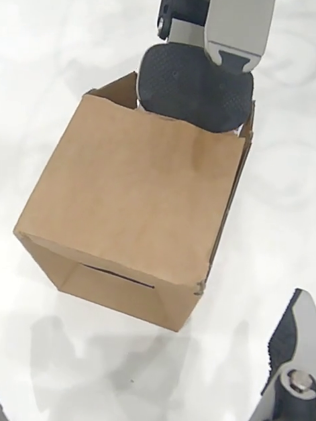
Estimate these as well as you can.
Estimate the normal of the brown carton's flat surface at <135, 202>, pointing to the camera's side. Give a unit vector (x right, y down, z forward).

(0.07, -0.53, -0.85)

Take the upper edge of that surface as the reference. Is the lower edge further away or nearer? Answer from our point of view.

Nearer.

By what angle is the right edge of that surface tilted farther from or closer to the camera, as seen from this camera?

Farther by 1 degree.

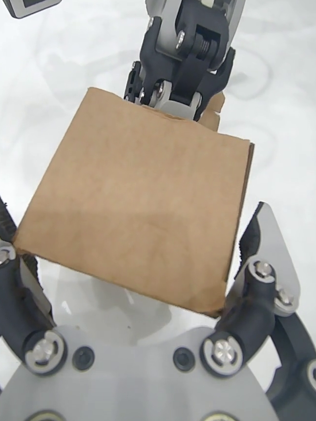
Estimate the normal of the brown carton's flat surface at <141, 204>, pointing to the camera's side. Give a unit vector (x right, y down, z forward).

(0.18, -0.31, -0.93)

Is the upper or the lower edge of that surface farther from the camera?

Upper.

